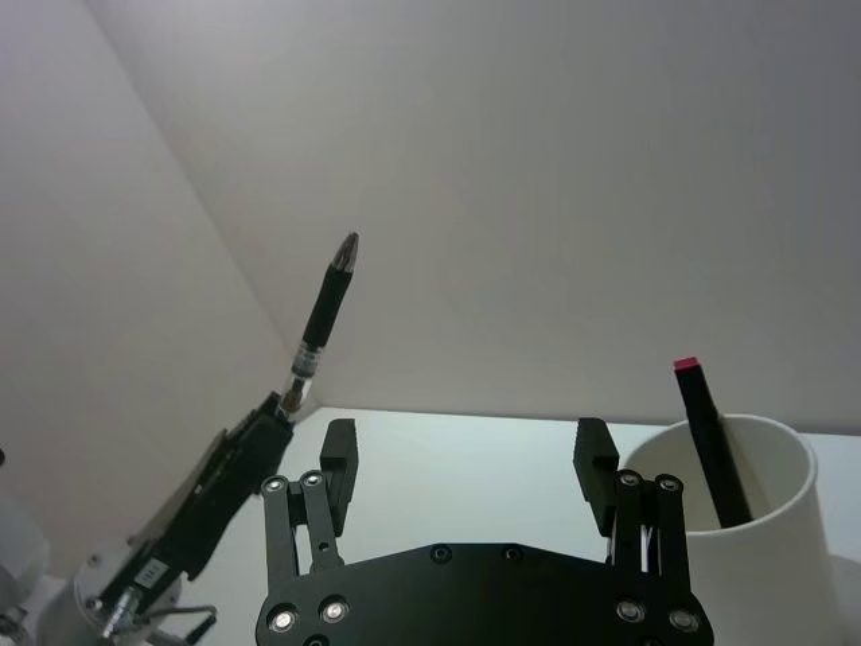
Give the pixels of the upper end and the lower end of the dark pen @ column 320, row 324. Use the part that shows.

column 353, row 232 and column 286, row 418

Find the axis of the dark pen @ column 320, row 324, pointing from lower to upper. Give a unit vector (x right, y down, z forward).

[0.38, -0.88, -0.28]

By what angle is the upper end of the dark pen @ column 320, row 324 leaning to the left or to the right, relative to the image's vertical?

Right by 20 degrees

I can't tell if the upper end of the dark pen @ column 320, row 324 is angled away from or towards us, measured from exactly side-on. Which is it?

Towards

